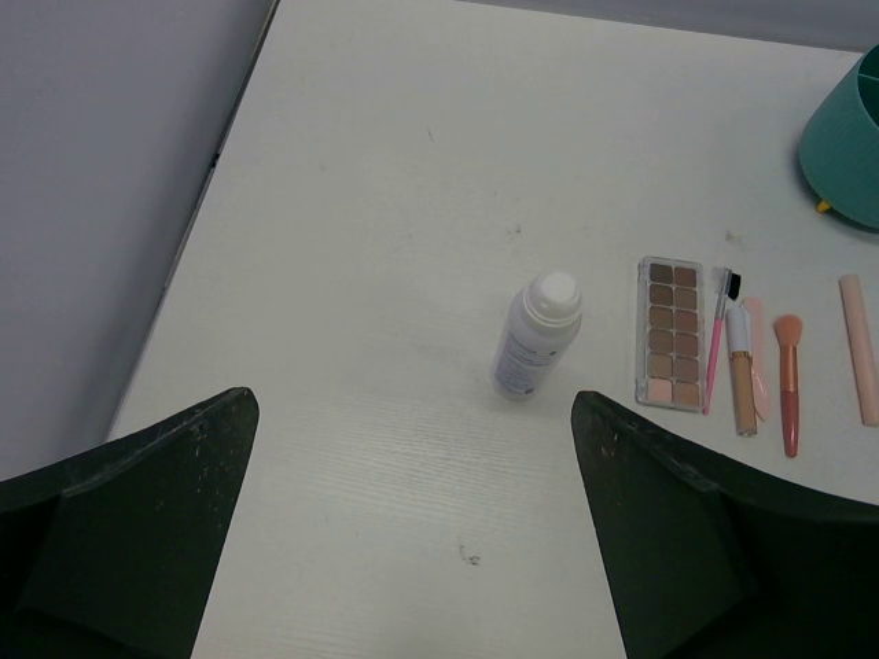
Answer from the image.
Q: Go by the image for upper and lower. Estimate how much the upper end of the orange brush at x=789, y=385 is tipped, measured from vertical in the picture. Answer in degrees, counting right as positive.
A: -2
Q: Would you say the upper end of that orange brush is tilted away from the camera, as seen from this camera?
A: yes
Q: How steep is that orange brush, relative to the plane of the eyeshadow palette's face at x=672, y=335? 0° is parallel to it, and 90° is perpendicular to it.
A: 1 degree
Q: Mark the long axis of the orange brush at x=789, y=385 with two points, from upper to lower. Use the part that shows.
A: x=787, y=315 and x=791, y=457
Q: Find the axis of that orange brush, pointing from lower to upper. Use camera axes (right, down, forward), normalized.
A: x=0.21, y=-0.90, z=0.38
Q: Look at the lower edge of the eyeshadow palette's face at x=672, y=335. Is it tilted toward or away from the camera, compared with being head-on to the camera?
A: toward the camera
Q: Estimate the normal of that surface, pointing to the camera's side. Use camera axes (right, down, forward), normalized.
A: x=0.00, y=-0.38, z=-0.93
